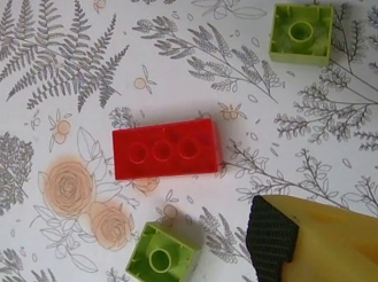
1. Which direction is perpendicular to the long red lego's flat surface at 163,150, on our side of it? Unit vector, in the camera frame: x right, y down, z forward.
[-0.22, -0.13, -0.97]
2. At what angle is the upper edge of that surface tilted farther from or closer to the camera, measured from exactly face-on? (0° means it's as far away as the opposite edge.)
farther by 7 deg
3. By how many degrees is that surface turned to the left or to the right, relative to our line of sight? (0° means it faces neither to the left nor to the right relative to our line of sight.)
left by 15 deg
